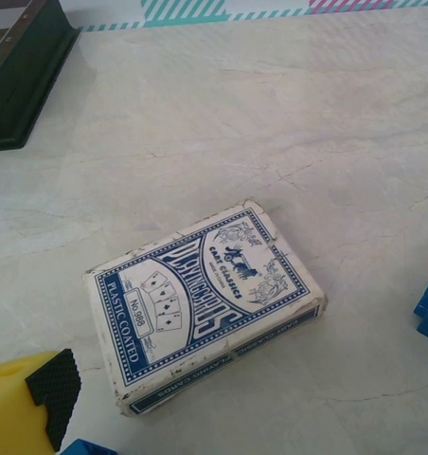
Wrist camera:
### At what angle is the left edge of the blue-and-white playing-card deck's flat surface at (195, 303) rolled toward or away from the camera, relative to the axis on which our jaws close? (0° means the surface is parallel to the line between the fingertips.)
3 degrees away.

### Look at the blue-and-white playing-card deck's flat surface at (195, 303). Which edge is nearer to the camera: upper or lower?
Lower.

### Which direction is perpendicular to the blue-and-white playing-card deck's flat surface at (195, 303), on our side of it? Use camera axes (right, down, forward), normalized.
[-0.15, -0.62, -0.77]

